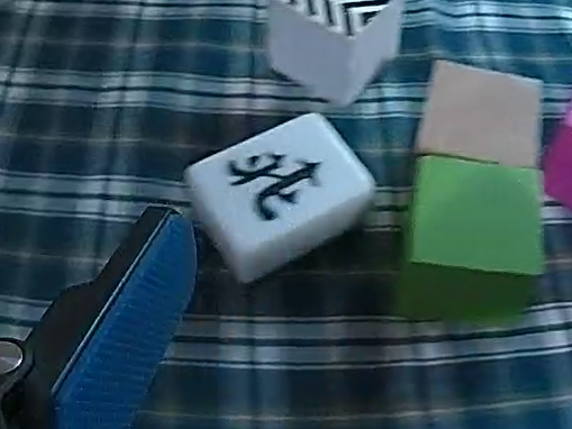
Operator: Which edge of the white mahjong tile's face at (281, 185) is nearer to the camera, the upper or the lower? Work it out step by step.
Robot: Normal (right, down, forward): (0.01, -0.50, -0.86)
Result: Lower.
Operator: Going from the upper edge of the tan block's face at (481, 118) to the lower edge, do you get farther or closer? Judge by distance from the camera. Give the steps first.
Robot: Normal (right, down, forward): (-0.03, -0.50, -0.87)
Result: Closer.
